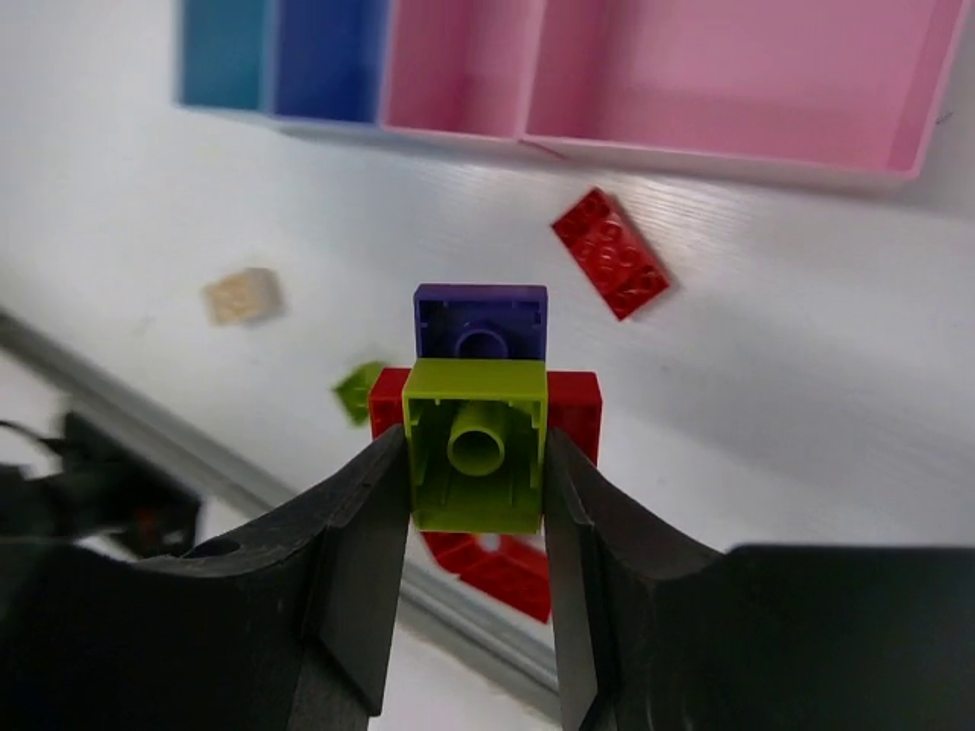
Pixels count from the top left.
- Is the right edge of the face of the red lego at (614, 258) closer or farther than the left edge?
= Closer
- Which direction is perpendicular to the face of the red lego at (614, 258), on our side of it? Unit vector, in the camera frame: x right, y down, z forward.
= [-0.44, 0.16, -0.89]
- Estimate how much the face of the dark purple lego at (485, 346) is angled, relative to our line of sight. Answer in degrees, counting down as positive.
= 23
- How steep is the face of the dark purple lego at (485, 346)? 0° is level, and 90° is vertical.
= 25 deg
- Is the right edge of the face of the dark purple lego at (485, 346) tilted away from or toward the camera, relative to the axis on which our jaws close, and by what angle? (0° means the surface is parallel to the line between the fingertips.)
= 5 deg toward the camera
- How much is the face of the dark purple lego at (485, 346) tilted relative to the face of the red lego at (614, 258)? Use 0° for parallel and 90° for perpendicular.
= 24 deg
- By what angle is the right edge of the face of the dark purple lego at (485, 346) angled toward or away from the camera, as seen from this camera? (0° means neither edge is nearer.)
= 7 deg toward the camera
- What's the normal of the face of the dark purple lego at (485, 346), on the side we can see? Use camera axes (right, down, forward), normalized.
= [-0.11, 0.42, -0.90]
